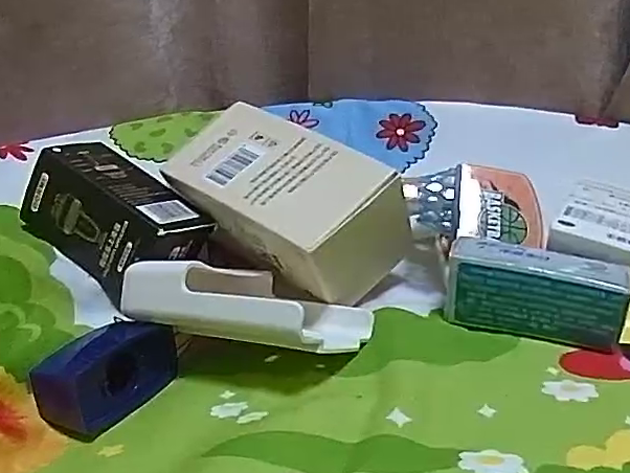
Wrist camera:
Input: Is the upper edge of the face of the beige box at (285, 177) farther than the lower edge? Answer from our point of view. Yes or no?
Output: Yes
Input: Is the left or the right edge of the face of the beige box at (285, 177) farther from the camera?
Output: The left edge
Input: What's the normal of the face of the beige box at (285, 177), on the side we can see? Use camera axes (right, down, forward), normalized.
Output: [-0.22, -0.61, -0.76]
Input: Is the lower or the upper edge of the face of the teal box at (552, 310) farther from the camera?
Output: The lower edge
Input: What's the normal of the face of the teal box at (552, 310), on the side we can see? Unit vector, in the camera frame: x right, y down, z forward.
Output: [-0.36, 0.33, -0.87]
